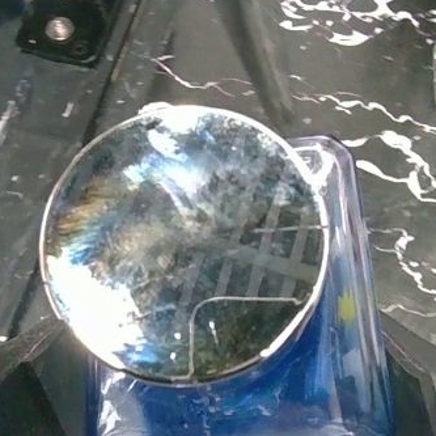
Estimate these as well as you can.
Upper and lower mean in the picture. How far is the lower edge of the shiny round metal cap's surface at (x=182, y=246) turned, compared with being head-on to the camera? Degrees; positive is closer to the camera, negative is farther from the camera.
22

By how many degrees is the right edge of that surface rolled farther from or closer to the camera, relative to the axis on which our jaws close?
3 deg closer to the camera.

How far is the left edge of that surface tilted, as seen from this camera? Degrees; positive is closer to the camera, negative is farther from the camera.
-7

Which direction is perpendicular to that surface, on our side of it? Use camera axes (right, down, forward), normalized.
[-0.05, -0.42, -0.91]

